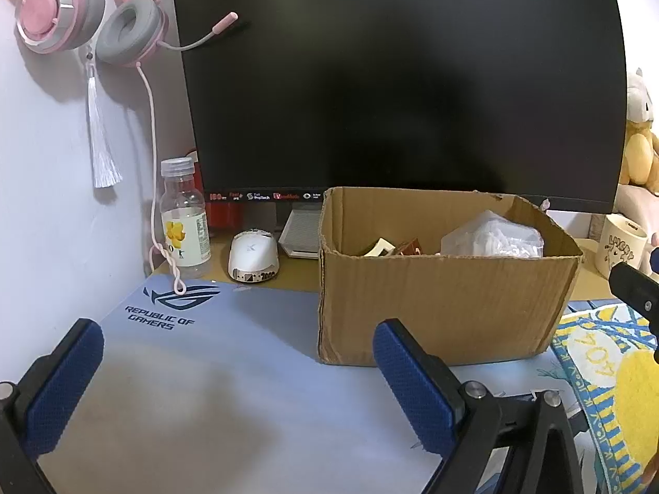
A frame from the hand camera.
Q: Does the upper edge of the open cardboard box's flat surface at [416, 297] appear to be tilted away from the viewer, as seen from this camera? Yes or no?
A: No.
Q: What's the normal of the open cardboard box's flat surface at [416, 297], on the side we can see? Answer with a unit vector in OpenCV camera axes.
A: x=-0.08, y=0.47, z=-0.88
